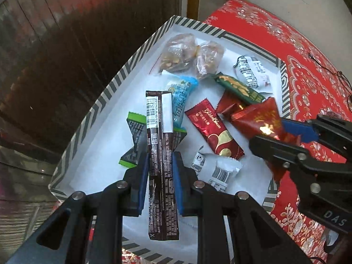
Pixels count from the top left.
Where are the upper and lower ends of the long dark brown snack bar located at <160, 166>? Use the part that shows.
<157, 90> and <164, 240>
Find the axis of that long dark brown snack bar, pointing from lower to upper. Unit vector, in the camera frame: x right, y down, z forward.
[-0.07, -0.97, 0.23]
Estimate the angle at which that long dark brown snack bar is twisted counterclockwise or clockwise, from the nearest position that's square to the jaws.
counterclockwise by 3°
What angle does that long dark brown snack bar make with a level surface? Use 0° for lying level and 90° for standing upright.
5°
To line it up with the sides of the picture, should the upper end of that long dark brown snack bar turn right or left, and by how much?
turn it right by 2°
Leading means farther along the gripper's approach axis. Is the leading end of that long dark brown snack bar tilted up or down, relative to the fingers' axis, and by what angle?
up by 56°
